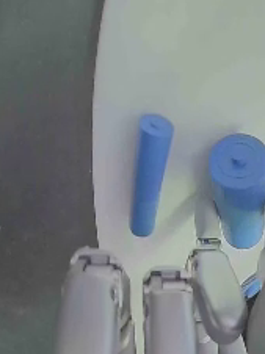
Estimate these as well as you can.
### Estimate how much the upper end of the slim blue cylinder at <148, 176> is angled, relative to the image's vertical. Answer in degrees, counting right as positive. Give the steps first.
Ends: upper <158, 115>; lower <142, 236>
Result: 7

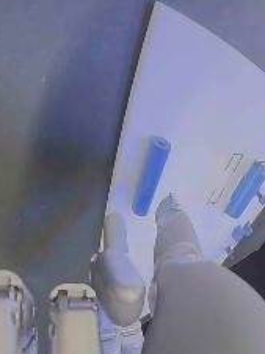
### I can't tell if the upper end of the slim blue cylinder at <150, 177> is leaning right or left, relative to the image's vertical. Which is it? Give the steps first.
Ends: upper <162, 138>; lower <137, 215>
Result: Right.

